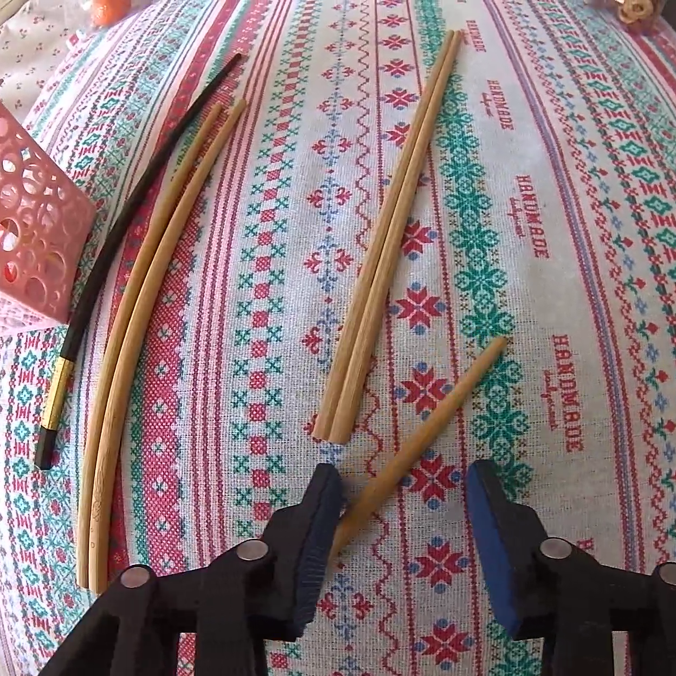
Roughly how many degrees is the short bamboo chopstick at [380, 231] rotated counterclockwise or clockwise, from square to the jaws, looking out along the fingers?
Clockwise by 15 deg
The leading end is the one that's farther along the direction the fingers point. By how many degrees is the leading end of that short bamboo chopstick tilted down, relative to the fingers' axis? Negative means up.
-62
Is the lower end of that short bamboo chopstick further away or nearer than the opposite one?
Nearer
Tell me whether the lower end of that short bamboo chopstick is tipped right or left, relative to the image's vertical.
Left
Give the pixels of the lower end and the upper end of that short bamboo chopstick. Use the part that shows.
[320, 439] and [451, 31]
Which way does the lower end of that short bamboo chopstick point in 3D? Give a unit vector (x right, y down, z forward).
[-0.27, 0.93, -0.24]
